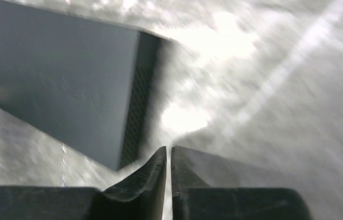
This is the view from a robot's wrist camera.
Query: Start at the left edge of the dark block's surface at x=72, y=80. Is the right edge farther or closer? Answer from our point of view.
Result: Closer
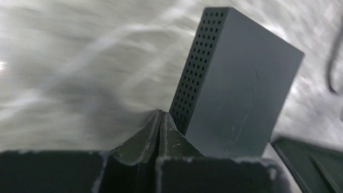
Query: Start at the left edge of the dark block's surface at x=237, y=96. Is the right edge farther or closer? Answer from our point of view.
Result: Farther
